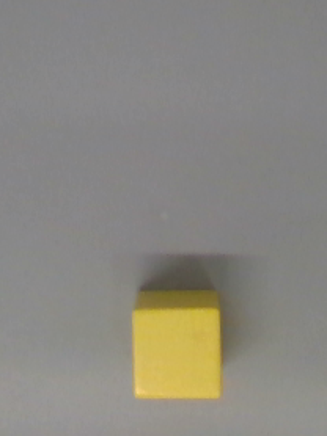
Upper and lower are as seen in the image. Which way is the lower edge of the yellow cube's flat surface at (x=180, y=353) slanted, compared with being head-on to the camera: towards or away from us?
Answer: Away.
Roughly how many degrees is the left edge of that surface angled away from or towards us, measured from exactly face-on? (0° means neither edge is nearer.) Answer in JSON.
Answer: {"direction": "towards", "degrees": 2}
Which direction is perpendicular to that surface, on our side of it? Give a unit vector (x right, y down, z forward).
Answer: [0.03, 0.18, -0.98]
